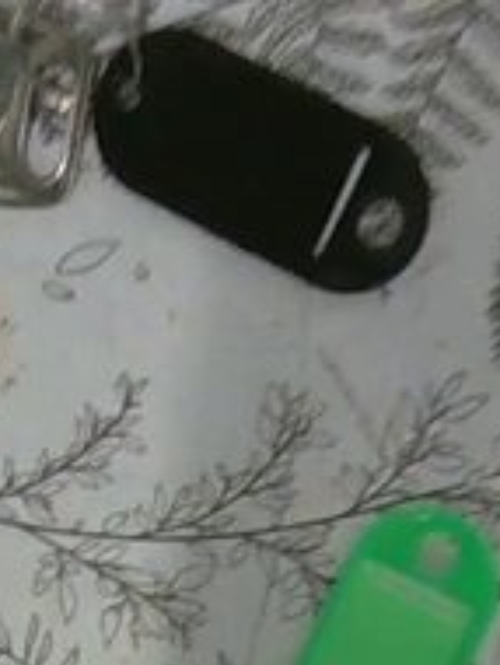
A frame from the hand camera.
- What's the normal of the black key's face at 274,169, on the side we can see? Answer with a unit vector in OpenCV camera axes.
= x=-0.25, y=-0.07, z=-0.97
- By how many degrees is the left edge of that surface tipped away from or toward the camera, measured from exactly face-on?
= 14 deg away.
